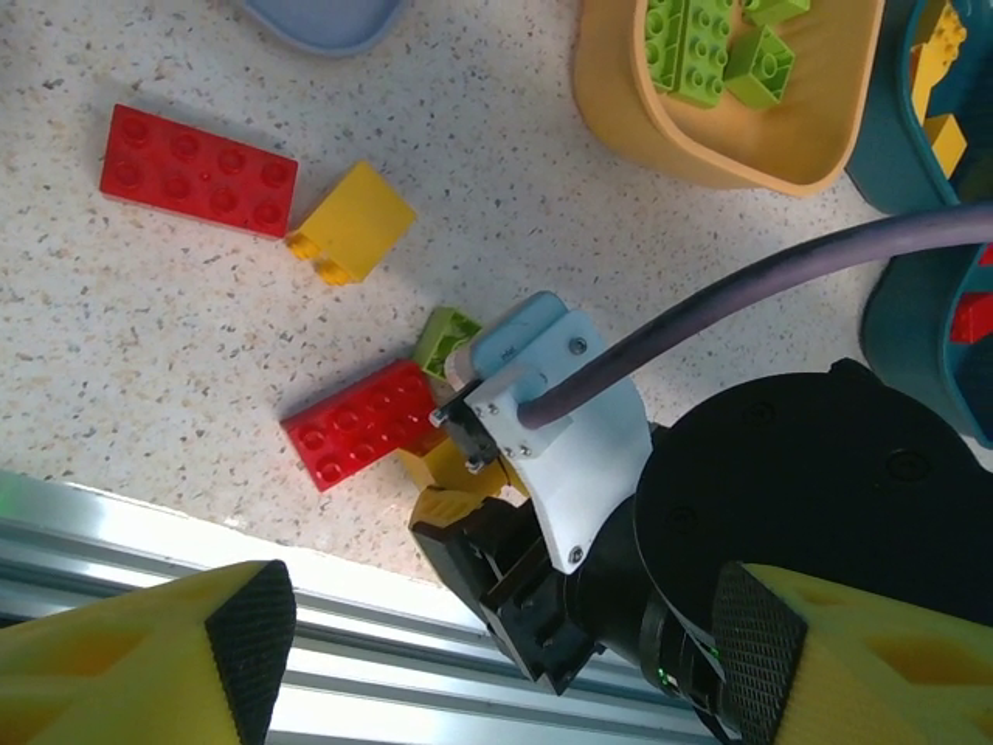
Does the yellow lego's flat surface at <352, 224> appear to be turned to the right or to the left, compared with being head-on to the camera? right
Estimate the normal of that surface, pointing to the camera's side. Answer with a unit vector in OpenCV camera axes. (0.48, 0.16, -0.86)
